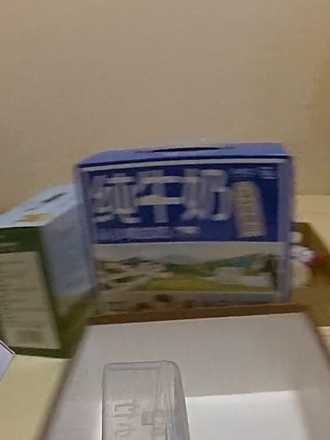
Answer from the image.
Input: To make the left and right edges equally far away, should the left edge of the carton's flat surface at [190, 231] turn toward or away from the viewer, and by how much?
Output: Turn it toward the viewer by 8°.
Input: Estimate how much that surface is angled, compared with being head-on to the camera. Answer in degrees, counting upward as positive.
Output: -17
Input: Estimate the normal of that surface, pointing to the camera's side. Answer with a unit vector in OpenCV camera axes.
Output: [-0.18, 0.26, -0.95]
